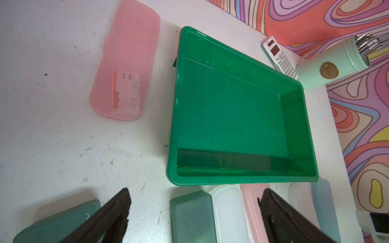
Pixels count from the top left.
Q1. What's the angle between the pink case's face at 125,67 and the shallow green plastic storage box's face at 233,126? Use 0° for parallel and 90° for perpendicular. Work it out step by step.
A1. Normal (right, down, forward): [0.45, -0.26, -0.85]
Other normal: [0.44, -0.20, -0.87]
Result: 4 degrees

